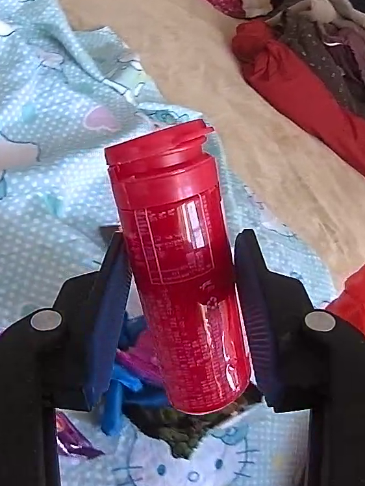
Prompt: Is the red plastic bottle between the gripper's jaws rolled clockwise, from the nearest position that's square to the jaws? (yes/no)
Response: no

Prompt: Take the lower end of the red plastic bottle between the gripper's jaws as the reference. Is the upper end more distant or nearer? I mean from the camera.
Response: nearer

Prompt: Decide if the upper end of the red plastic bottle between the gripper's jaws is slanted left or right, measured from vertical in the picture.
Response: left

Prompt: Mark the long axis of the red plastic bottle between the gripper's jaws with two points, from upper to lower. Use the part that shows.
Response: column 149, row 130 and column 215, row 411

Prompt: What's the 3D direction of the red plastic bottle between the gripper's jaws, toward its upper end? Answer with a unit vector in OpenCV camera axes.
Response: [-0.20, -0.91, -0.36]

